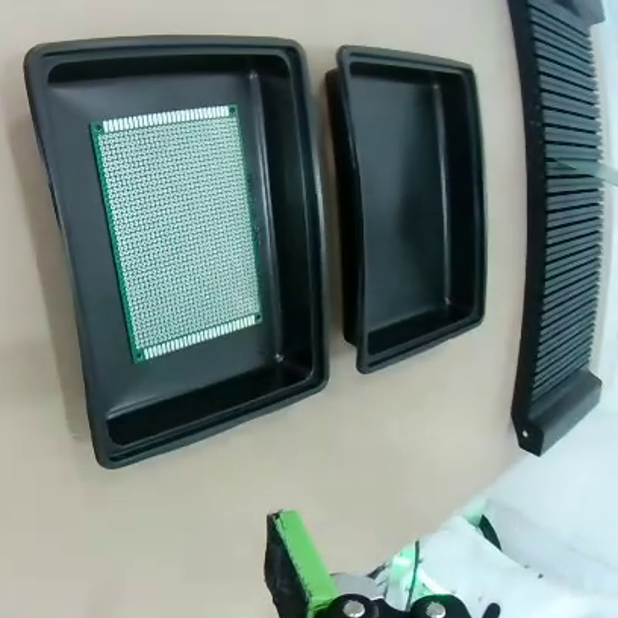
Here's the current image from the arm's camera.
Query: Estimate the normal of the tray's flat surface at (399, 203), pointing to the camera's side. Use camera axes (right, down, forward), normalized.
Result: x=0.64, y=0.20, z=-0.75
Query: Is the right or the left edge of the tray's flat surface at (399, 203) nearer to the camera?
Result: Left
